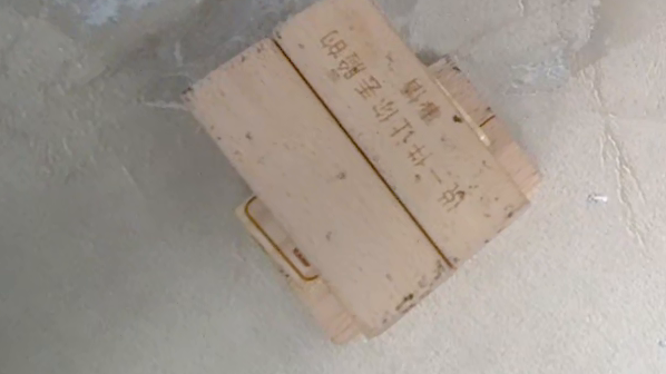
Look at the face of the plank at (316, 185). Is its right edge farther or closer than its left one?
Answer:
Closer.
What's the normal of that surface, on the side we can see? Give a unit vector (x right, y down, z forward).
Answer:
x=-0.26, y=-0.11, z=-0.96
